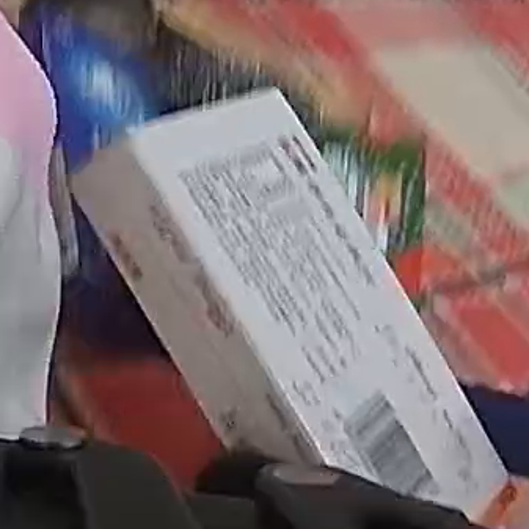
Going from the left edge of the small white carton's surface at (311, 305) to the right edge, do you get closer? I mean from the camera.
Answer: no
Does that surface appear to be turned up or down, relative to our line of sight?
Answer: up
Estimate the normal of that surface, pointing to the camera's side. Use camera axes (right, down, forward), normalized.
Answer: [0.68, -0.41, -0.60]
